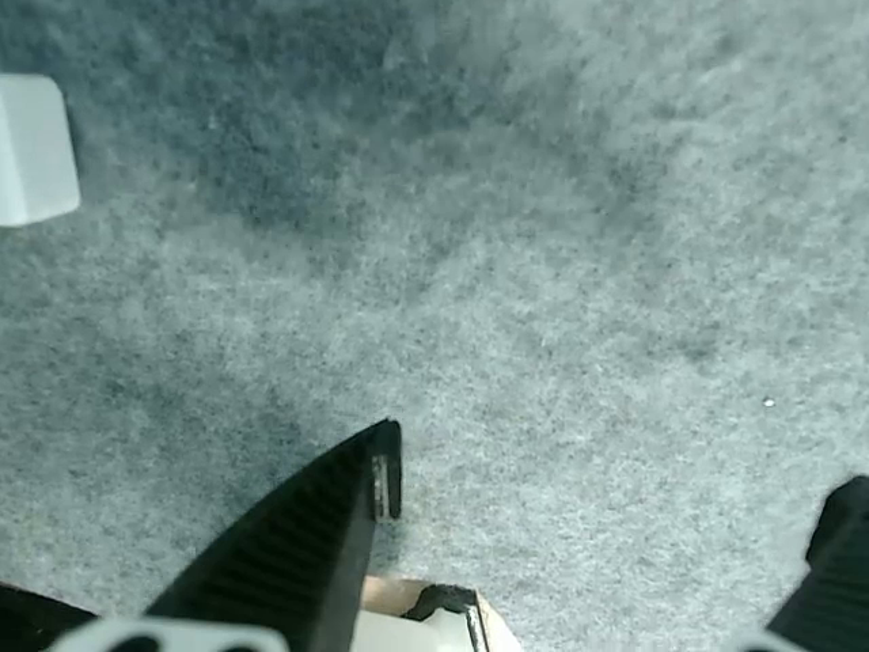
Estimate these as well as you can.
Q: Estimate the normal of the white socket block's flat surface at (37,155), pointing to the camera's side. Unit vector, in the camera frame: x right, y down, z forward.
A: (0.94, 0.17, -0.30)
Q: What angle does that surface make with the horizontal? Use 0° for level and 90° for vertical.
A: 72°
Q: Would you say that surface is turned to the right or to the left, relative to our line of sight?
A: right
